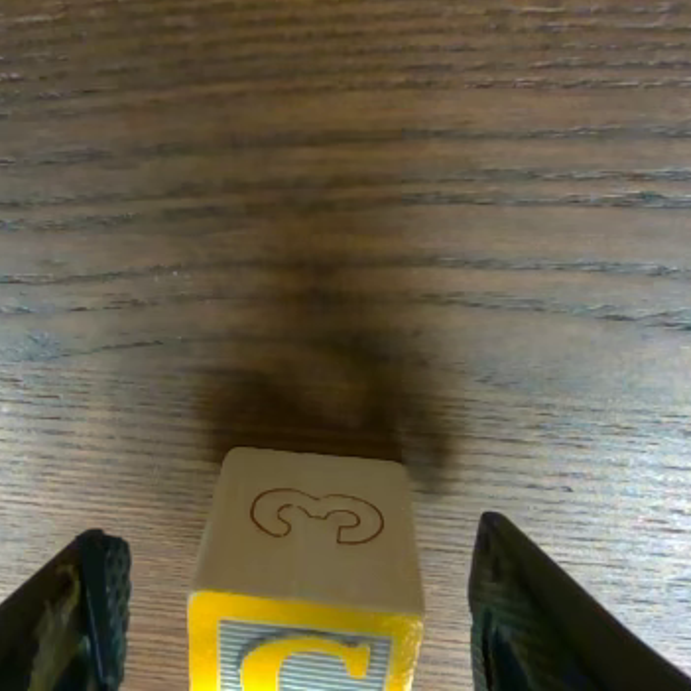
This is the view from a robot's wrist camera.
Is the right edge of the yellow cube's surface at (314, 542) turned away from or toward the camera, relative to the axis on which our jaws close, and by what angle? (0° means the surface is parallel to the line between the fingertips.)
0°
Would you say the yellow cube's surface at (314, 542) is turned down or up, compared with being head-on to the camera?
Up
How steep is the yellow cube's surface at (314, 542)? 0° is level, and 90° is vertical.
85°
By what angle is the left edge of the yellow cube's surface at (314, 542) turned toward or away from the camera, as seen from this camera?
Toward the camera by 3°
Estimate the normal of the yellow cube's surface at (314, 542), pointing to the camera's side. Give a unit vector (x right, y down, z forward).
[0.06, -0.85, -0.52]
